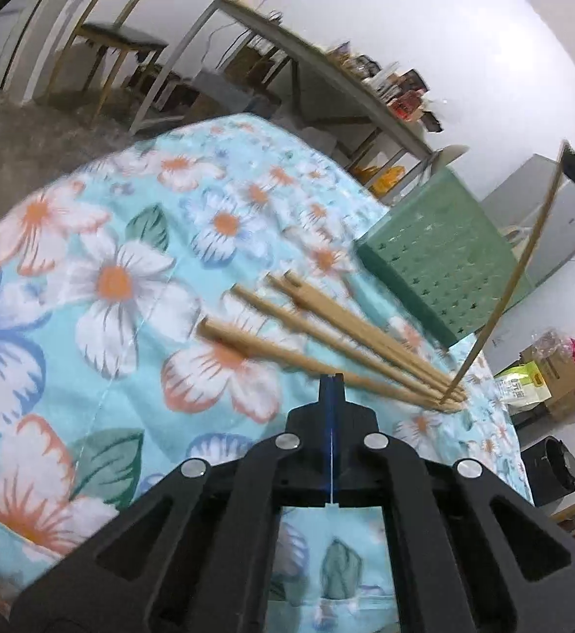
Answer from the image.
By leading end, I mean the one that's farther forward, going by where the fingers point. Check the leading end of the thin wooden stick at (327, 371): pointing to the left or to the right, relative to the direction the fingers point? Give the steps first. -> Ends: right (458, 411); left (198, 323)
Axis, left to right (right, down, forward): (0.82, 0.37, 0.45)
Fingers: (0.13, -0.29, 0.95)
Result: right
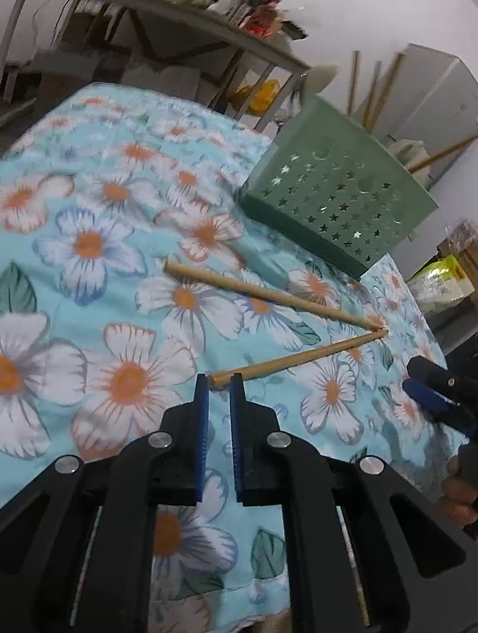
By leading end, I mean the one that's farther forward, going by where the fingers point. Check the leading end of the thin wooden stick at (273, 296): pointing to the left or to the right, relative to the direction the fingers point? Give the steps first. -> Ends: right (381, 328); left (163, 265)
Axis, left to right (right, down, forward): (0.84, 0.19, 0.51)
Fingers: (-0.07, -0.29, 0.96)
Result: right
